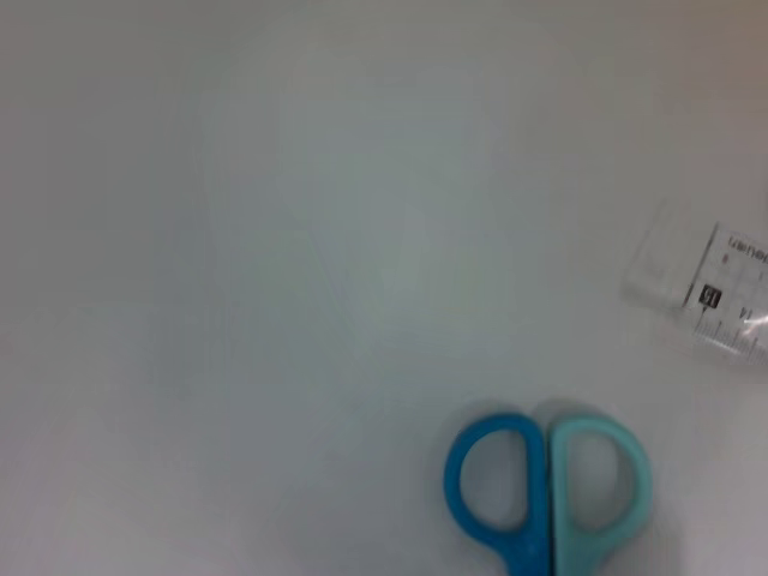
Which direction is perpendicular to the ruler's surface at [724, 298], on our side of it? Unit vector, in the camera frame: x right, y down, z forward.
x=-0.02, y=-0.10, z=-1.00
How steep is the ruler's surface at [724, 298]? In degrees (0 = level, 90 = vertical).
1 degree
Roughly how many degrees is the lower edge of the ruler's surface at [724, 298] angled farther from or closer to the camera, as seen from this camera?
closer by 5 degrees
